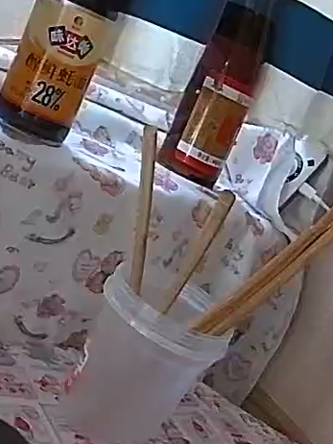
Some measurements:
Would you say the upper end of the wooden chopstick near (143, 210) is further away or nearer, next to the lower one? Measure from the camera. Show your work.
Ends: upper (150, 125); lower (132, 295)
Axis, lower to upper (right, down, forward): [0.10, -0.70, -0.71]
Result: nearer

